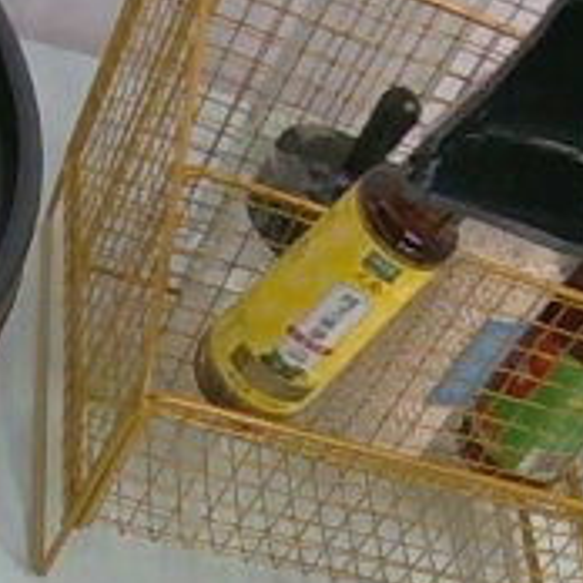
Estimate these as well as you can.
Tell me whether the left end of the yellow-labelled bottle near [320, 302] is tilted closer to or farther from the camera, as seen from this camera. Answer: farther
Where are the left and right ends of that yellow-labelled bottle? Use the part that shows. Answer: [214, 405] and [432, 194]
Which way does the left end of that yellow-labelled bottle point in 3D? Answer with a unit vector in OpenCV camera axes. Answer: x=-0.57, y=0.56, z=0.60
